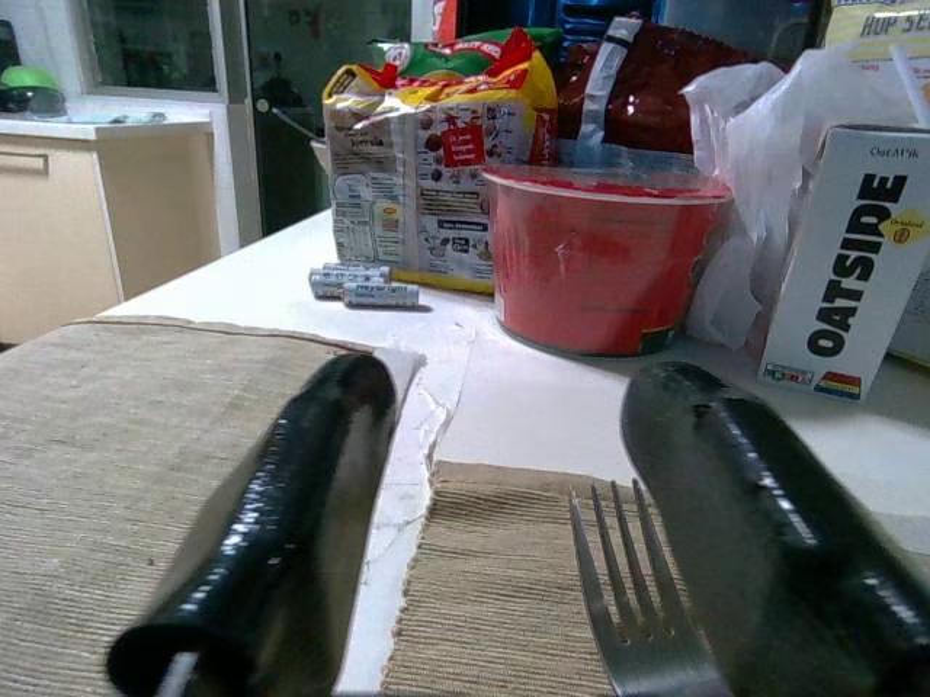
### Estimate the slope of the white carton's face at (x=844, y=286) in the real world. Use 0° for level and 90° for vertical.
82 deg

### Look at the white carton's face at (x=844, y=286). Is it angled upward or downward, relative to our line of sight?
Down

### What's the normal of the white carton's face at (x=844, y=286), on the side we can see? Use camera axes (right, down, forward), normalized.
(-0.48, 0.44, -0.76)

